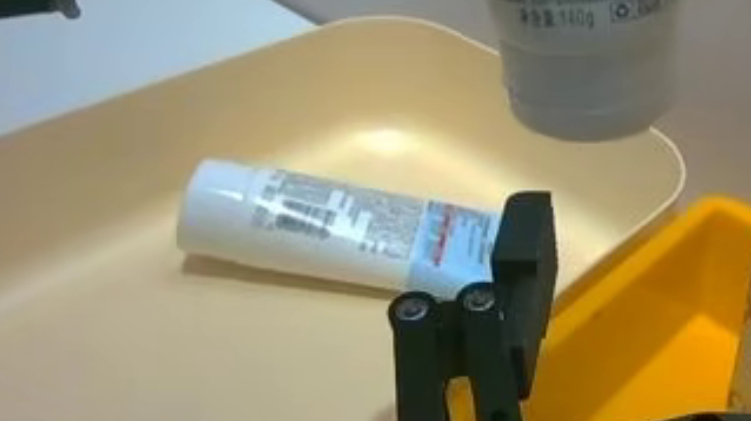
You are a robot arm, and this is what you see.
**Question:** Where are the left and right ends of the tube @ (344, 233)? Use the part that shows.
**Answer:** (182, 204) and (492, 259)

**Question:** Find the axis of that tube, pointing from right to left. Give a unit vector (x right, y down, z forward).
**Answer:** (-0.98, -0.21, 0.02)

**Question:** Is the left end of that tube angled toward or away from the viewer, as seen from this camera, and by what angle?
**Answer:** 2 deg away from the viewer

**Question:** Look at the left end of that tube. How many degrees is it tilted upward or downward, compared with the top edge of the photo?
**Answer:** 10 deg upward

